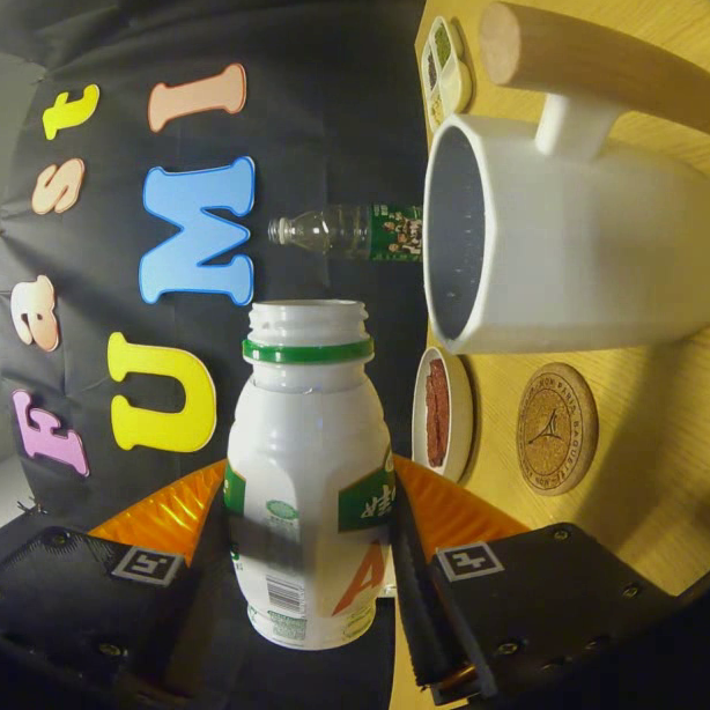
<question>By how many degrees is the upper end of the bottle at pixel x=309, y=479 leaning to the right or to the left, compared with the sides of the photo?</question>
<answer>3° left</answer>
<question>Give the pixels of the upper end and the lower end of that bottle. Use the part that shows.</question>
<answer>x=301, y=300 and x=319, y=648</answer>
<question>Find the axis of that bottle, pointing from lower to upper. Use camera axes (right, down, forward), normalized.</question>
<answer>(-0.04, -1.00, -0.04)</answer>
